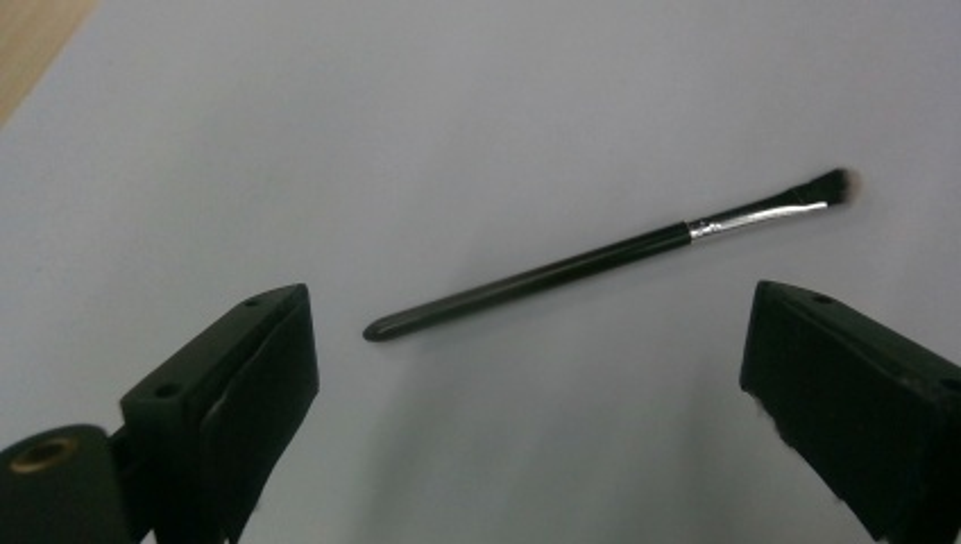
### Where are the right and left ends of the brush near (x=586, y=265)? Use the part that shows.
(x=857, y=181) and (x=363, y=334)

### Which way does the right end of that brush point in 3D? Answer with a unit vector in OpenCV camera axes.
[0.95, -0.30, -0.06]

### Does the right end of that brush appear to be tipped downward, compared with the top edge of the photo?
no

